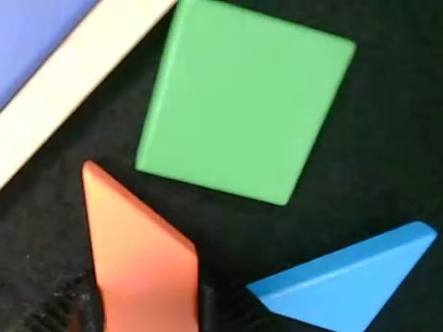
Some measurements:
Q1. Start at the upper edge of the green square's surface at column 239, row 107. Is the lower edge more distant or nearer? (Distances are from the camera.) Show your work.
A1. Normal (right, down, forward): x=0.15, y=0.31, z=-0.94
Result: More distant.

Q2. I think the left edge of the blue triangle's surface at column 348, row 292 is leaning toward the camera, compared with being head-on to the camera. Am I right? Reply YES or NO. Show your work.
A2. Normal (right, down, forward): x=0.17, y=0.35, z=-0.92
Result: YES

